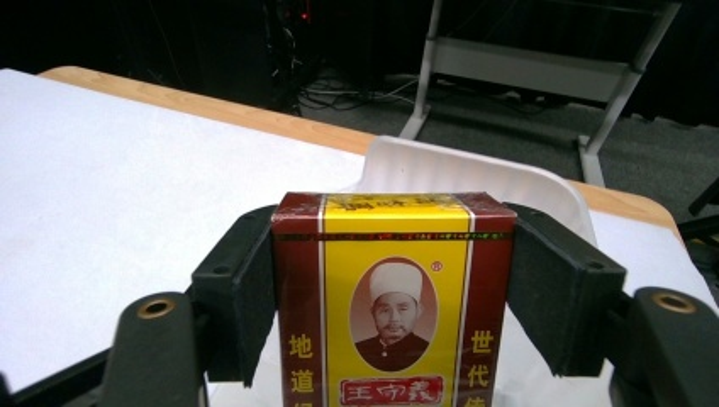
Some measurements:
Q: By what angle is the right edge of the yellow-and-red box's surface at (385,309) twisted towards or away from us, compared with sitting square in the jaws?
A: away by 2 degrees
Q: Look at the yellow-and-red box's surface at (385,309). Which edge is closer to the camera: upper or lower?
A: upper
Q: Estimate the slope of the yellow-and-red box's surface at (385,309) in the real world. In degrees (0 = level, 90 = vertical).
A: 61 degrees
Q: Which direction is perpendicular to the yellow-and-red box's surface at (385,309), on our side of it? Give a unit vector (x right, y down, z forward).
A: [0.04, 0.23, -0.97]
